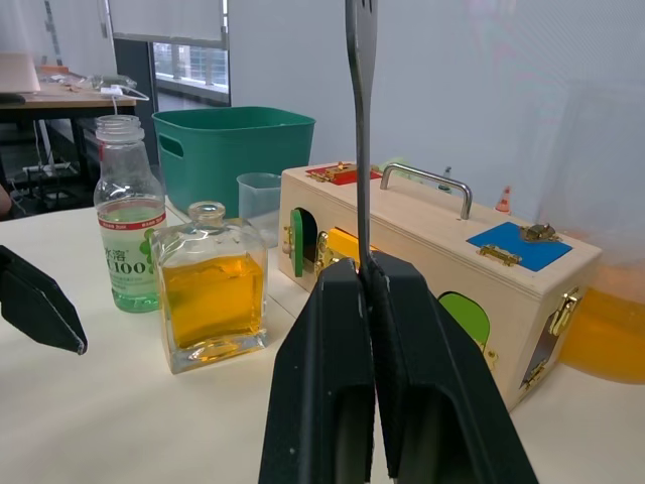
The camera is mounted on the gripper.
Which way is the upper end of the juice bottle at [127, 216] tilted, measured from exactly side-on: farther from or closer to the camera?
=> closer to the camera
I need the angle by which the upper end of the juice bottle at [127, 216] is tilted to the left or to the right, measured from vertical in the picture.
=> to the left by 4°
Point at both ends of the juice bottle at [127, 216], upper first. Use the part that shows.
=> [121, 115] and [133, 314]
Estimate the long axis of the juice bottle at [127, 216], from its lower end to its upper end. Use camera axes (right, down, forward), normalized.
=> [0.06, -0.96, -0.27]
